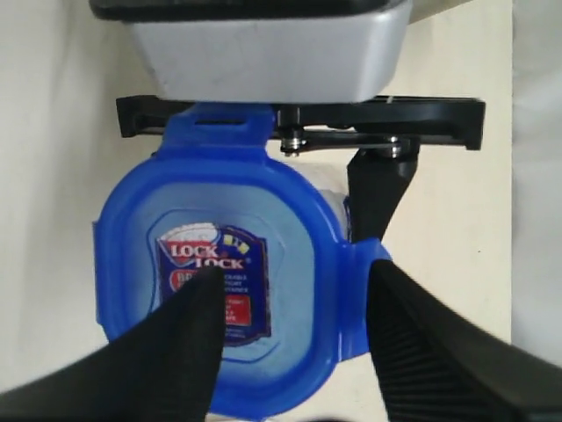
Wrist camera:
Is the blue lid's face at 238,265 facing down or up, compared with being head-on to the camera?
down
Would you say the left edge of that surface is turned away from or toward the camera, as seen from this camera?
away
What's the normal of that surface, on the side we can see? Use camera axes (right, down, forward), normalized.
(-0.20, 0.15, -0.97)
